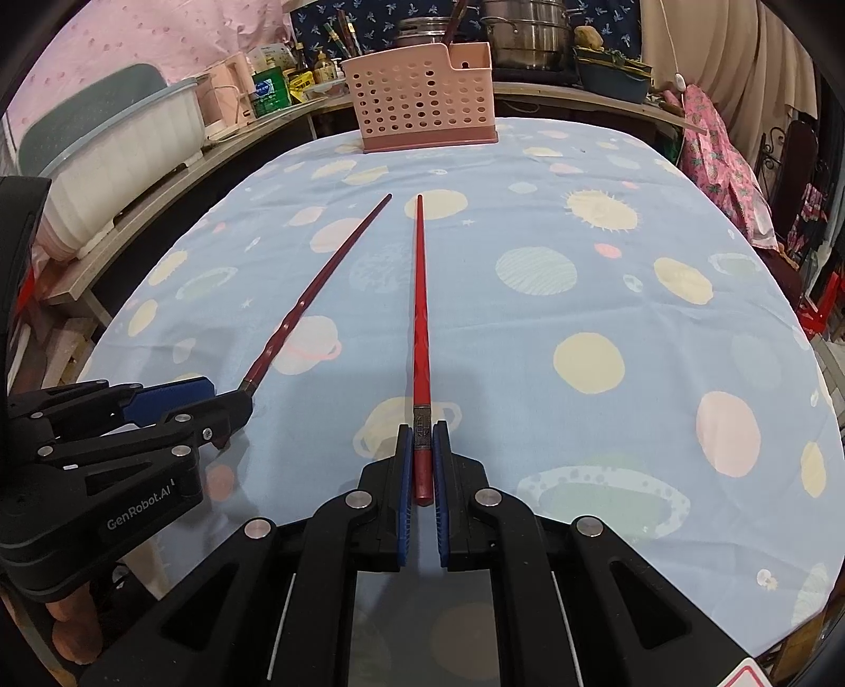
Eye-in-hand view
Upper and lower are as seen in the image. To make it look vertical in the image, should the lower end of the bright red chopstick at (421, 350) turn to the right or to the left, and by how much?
Turn it 1° left.

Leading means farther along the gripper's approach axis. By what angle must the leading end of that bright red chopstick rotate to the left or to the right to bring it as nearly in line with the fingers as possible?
Turn it 1° right.

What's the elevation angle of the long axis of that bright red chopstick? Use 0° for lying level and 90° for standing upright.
2°.

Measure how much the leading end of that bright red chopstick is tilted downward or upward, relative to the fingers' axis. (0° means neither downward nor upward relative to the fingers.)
35° up.

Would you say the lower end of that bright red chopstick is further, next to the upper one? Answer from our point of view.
No.

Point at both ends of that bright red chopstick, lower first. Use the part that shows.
(423, 506) and (419, 195)

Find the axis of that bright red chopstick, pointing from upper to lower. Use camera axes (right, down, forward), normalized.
x=0.01, y=0.74, z=-0.67

